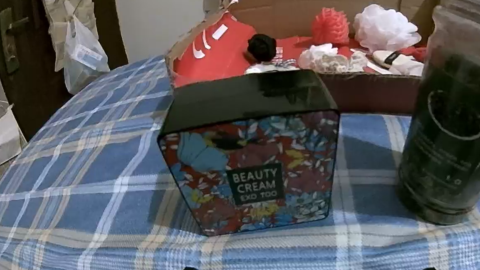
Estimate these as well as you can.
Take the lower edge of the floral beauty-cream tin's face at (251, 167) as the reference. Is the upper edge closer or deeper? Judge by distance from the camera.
Closer
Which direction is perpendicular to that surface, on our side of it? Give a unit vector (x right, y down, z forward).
[0.00, 0.55, -0.84]
